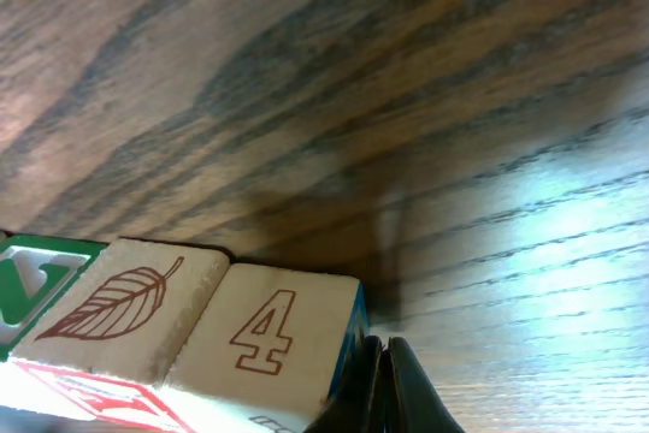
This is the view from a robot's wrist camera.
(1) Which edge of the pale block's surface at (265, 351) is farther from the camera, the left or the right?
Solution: the left edge
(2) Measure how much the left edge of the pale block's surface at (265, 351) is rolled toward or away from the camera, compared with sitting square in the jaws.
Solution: 2° away from the camera
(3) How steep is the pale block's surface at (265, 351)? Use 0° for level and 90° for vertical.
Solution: 87°
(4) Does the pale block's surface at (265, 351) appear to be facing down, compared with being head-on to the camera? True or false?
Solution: false
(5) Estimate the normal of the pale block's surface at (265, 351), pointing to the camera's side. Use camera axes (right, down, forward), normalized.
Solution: [-0.14, -0.68, -0.71]
